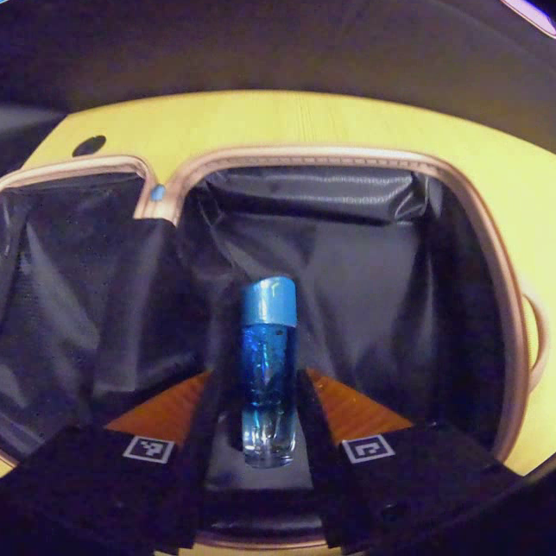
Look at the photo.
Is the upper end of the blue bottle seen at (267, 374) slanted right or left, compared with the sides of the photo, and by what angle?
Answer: 1 degree left.
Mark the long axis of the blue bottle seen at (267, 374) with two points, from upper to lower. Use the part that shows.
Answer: (266, 276) and (268, 468)
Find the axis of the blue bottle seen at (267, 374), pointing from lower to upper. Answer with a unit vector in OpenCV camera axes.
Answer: [-0.03, -0.93, 0.35]
